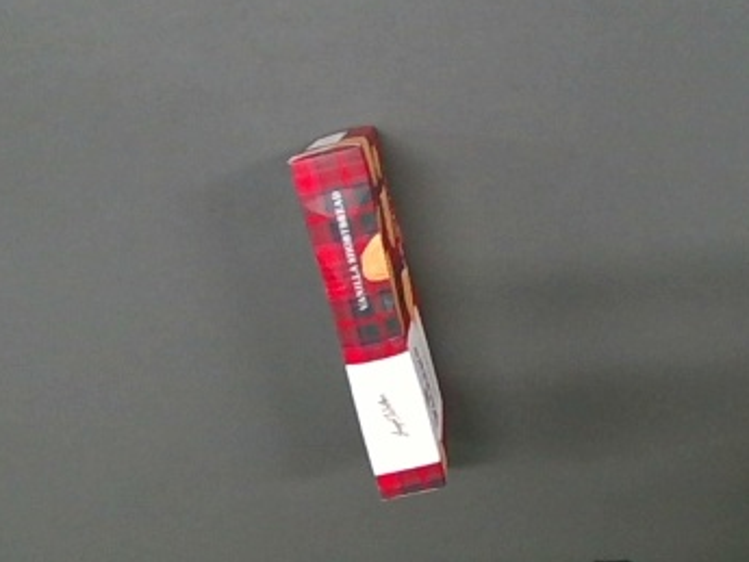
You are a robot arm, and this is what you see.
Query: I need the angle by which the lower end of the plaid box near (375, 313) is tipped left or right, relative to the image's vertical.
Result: 15 degrees right
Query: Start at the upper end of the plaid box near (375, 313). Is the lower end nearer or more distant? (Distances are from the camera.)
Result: more distant
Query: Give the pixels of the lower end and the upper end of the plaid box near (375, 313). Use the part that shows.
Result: (423, 490) and (327, 135)
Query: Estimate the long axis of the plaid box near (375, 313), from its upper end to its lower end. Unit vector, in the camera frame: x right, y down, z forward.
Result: x=0.25, y=0.94, z=0.23
